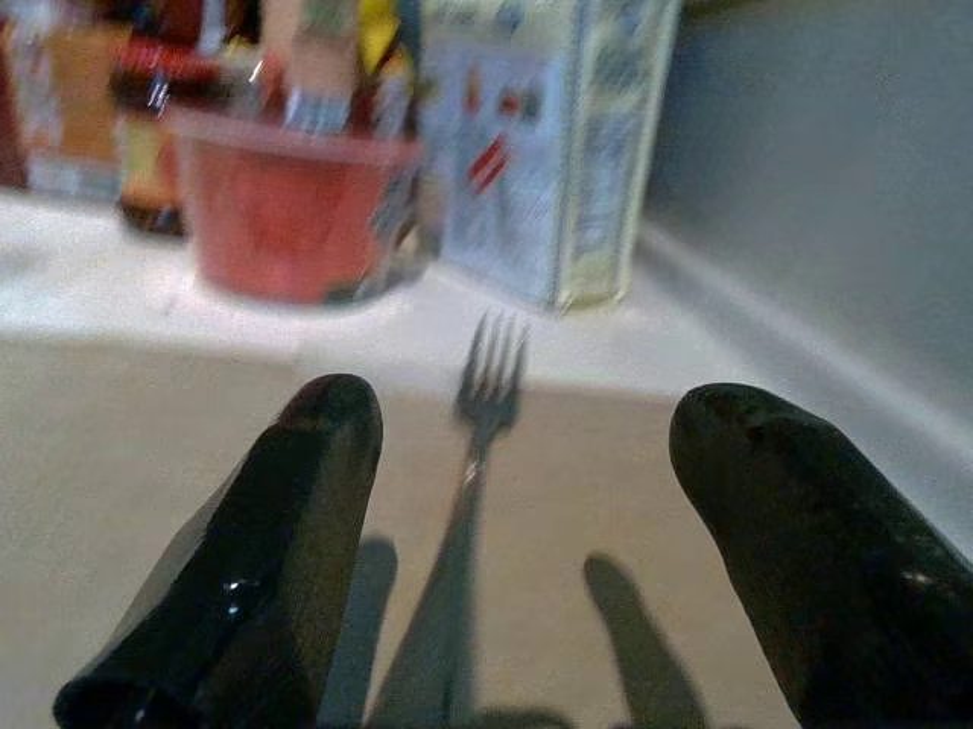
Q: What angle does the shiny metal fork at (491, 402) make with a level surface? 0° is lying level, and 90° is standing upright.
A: 1°
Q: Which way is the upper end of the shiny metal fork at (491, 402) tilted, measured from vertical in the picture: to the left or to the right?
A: right
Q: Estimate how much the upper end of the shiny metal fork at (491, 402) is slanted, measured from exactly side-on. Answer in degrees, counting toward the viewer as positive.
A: -66
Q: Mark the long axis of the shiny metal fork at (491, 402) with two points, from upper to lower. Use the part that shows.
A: (518, 321) and (463, 485)
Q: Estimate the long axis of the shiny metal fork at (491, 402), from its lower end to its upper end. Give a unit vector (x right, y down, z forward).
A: [0.15, -0.37, 0.92]
